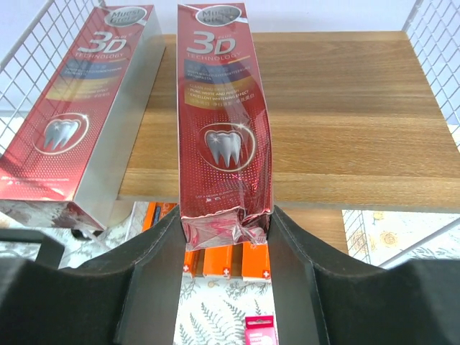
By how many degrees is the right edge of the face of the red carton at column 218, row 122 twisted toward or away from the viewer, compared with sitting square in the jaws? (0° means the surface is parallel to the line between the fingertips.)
Away from the viewer by 1 degree
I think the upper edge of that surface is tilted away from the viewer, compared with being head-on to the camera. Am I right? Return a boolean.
True
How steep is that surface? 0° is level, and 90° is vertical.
5 degrees
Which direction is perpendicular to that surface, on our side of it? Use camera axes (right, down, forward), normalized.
(0.02, -0.49, -0.87)
